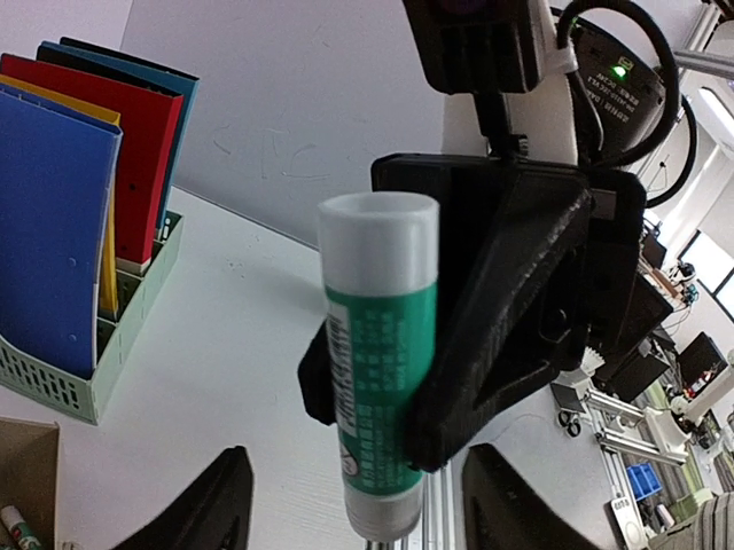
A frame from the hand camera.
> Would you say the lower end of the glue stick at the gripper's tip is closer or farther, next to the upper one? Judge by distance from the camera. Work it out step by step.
Ends: lower (375, 542); upper (378, 193)
Axis, upper to lower (right, down, forward): (0.01, 0.94, 0.34)
Result: Farther.
